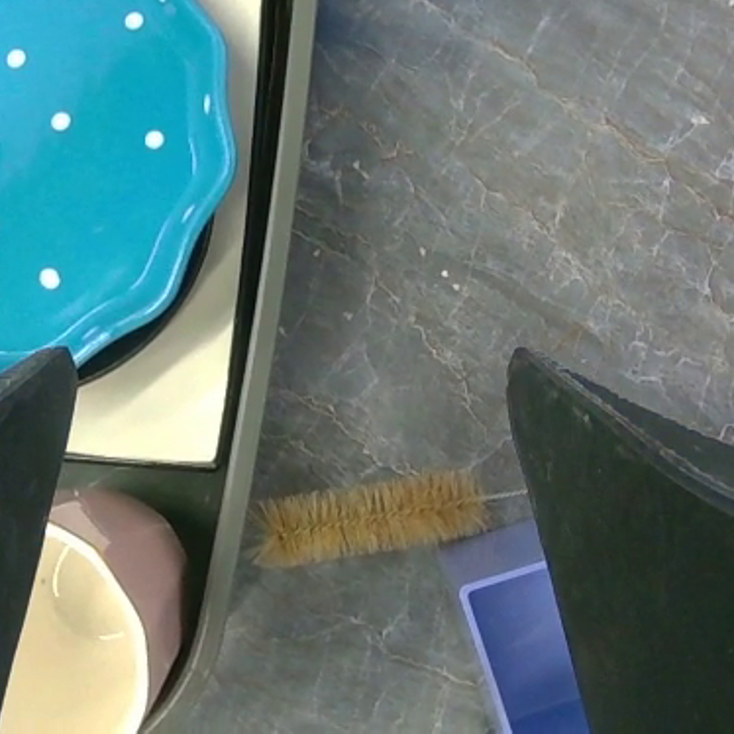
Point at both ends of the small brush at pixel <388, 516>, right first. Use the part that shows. <525, 492> and <253, 539>
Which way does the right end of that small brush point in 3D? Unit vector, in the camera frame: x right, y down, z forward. (0.98, -0.16, 0.15)
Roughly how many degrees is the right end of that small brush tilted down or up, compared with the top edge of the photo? Up by 10°.
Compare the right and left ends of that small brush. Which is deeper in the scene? Right.
